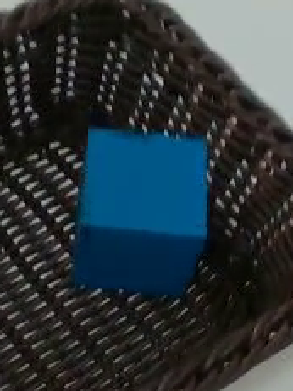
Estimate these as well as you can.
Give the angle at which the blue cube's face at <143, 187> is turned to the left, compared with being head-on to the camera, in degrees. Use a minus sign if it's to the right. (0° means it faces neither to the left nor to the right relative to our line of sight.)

-3

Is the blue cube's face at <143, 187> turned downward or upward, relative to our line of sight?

up

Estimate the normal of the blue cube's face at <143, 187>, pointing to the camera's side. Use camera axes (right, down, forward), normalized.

(0.05, -0.55, -0.83)

